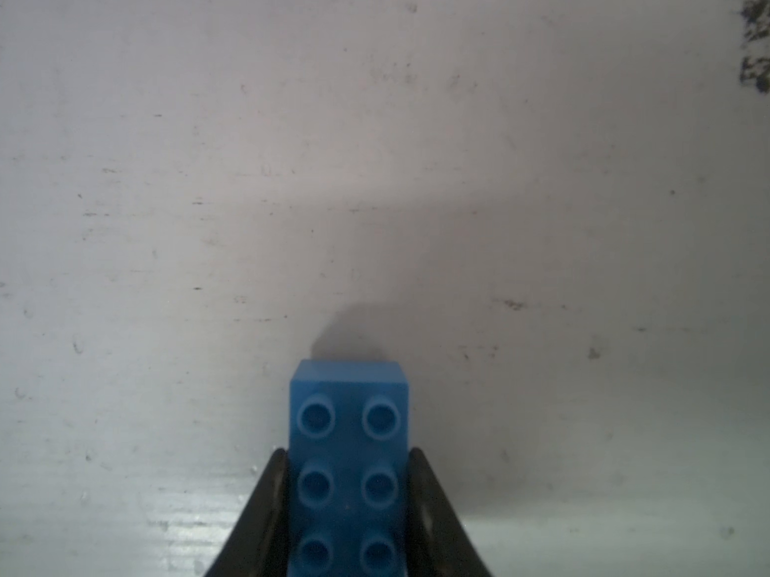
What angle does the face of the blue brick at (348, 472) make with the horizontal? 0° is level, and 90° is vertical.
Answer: 3 degrees
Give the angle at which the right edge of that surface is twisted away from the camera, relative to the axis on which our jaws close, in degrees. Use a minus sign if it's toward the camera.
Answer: 0
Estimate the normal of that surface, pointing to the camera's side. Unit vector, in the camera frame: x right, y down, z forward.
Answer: [0.10, -0.07, -0.99]
